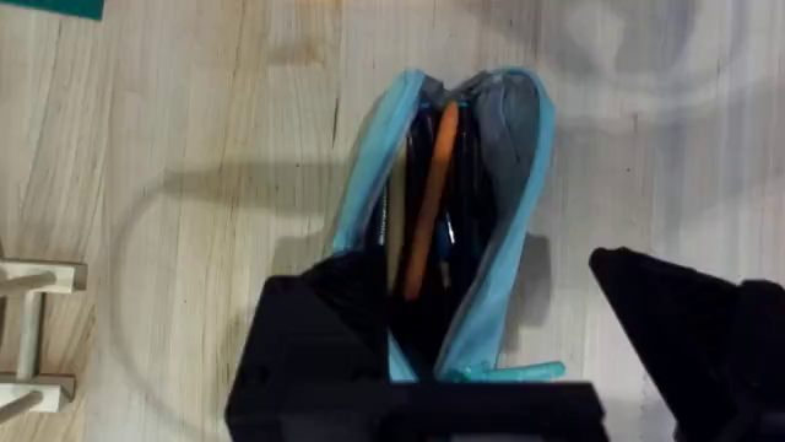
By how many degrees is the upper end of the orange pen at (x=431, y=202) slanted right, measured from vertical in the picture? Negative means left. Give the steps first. Ends: upper (x=454, y=102); lower (x=408, y=300)
Result: 13
